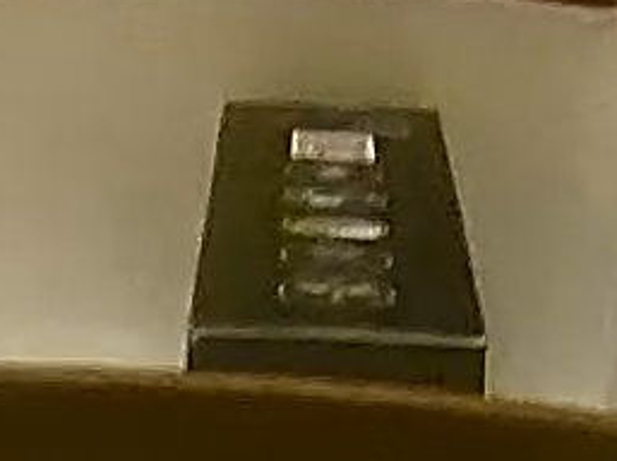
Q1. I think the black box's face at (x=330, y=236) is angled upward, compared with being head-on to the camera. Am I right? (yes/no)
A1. Yes.

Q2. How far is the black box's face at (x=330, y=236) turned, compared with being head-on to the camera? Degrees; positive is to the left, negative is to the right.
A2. -1

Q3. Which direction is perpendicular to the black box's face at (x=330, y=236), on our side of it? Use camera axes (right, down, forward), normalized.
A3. (0.00, -0.94, -0.35)

